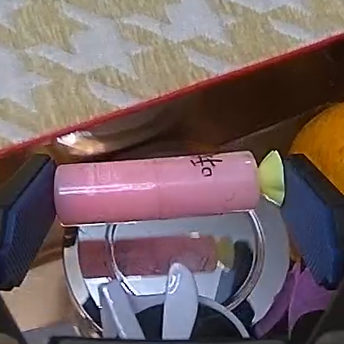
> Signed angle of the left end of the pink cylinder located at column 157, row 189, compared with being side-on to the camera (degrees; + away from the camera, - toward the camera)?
-4
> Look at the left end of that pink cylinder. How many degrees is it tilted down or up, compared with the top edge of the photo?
5° down.
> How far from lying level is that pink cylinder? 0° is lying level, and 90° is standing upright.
3°.
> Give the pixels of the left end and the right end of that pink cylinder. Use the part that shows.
column 55, row 197 and column 258, row 179
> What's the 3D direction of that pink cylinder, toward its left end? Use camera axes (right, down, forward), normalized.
(-0.99, 0.09, -0.09)
